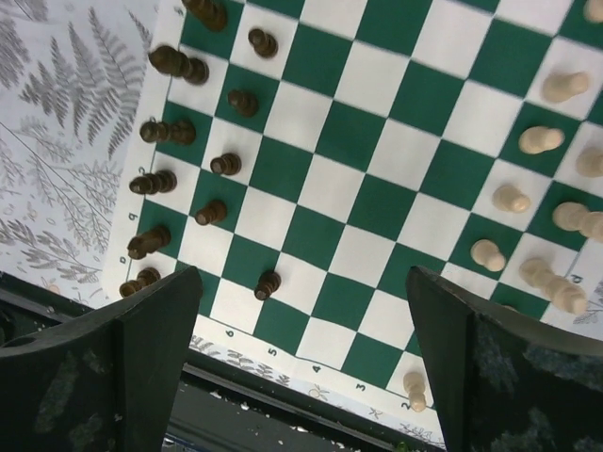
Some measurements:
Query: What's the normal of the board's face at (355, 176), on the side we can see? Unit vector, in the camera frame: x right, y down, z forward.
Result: [-0.17, 0.22, -0.96]
